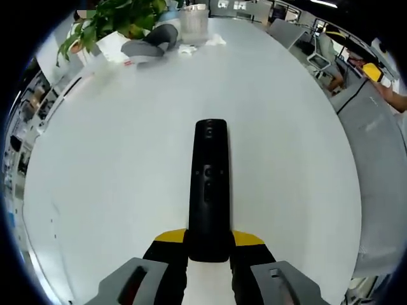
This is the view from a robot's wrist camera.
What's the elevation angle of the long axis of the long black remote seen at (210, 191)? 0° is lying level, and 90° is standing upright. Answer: 2 deg
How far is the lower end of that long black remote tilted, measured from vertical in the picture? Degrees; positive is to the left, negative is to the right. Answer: 1
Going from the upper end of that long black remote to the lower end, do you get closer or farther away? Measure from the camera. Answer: closer
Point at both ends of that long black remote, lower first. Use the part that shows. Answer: (209, 262) and (211, 119)
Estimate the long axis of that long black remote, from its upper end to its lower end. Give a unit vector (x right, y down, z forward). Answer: x=-0.04, y=0.89, z=-0.45
